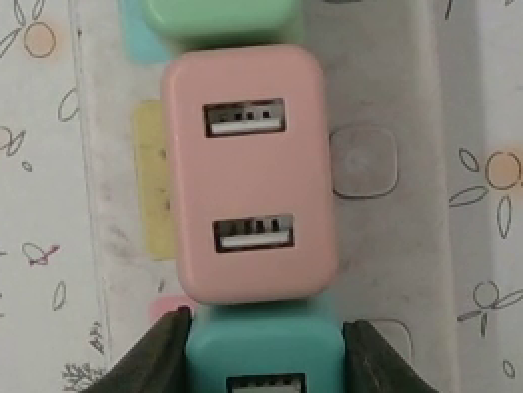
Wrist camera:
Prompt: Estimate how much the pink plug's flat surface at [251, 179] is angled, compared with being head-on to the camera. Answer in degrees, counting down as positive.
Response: 0

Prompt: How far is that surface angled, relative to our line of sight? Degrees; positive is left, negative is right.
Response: -1

